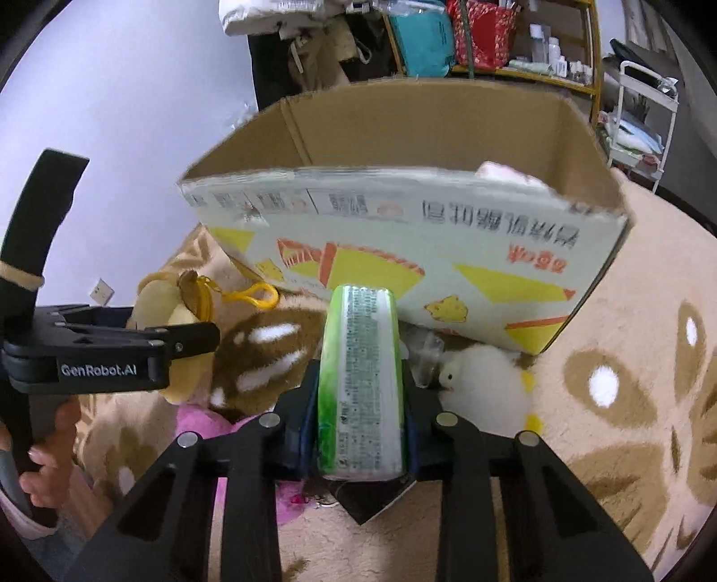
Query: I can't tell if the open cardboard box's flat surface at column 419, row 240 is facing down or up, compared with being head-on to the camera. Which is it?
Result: Down.
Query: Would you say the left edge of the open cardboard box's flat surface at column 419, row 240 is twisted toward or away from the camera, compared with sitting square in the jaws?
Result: Away.
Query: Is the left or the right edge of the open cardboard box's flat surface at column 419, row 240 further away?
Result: Left.
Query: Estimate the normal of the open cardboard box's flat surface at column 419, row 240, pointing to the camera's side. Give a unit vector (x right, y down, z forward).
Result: x=-0.38, y=0.82, z=-0.43
